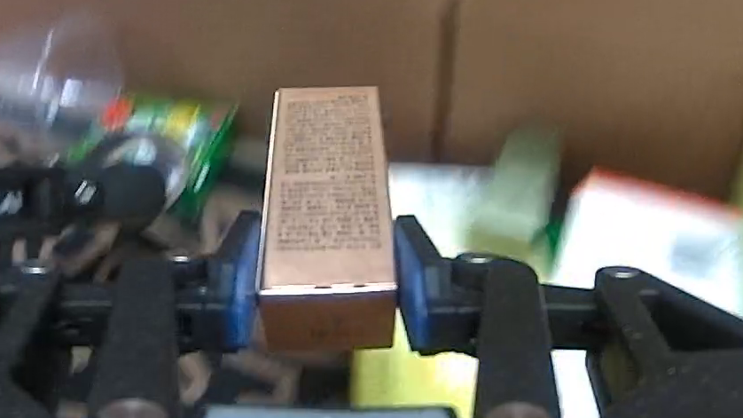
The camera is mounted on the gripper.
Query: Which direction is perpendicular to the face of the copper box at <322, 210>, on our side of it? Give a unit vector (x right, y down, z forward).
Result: [-0.02, -0.71, -0.70]
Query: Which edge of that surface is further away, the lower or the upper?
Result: Upper.
